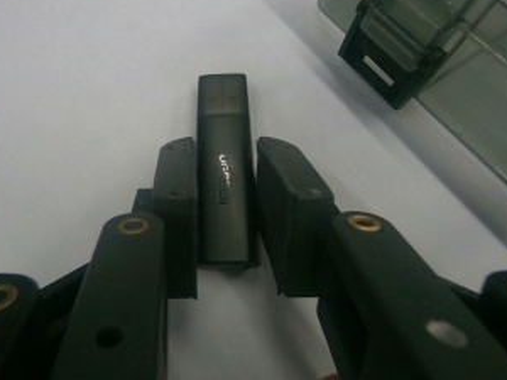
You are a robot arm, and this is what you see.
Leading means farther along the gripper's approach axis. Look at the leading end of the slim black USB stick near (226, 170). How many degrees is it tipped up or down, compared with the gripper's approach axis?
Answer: 51° up
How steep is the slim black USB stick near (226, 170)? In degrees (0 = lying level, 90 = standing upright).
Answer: 0°
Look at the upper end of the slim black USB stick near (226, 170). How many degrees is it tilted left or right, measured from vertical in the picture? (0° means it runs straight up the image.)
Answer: 2° left
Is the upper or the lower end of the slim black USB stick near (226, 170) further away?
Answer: the upper end
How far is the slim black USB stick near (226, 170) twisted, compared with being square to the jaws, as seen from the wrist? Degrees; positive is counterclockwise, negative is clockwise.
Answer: 1
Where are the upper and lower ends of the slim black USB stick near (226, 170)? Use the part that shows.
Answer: (222, 74) and (229, 266)
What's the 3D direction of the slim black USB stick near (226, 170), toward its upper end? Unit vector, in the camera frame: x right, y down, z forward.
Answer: x=-0.05, y=-0.94, z=0.33
